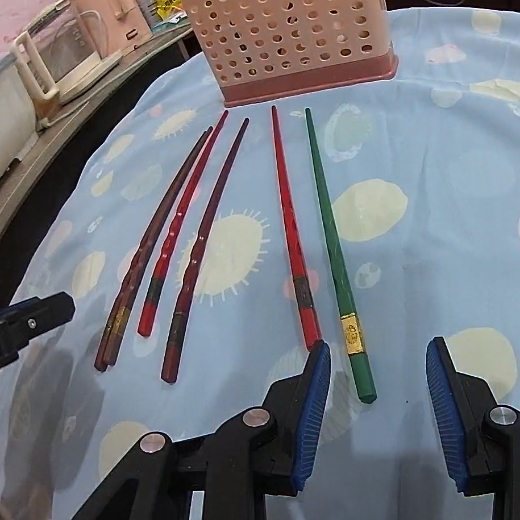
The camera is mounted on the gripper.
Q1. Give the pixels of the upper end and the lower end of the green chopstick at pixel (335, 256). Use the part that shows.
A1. (307, 108) and (368, 403)

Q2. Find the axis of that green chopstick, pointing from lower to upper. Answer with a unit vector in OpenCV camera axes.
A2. (-0.02, -0.77, 0.64)

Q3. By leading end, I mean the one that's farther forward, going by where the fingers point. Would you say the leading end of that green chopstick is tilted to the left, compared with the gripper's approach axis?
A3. yep

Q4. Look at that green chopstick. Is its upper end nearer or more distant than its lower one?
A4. more distant

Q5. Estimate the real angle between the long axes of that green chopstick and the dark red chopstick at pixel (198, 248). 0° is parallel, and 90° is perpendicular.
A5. 10 deg

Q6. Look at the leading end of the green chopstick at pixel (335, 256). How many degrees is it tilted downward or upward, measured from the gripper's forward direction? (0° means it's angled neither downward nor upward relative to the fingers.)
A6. upward by 38 deg

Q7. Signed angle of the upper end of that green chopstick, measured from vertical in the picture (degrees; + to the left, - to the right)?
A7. 12

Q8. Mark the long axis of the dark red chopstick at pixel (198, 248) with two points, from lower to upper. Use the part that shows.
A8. (168, 383) and (247, 117)

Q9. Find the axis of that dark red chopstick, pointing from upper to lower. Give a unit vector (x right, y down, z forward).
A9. (-0.14, 0.80, -0.58)

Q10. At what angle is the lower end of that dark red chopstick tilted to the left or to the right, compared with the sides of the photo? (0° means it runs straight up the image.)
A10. to the left by 17 deg

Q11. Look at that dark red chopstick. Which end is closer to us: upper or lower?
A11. the lower end

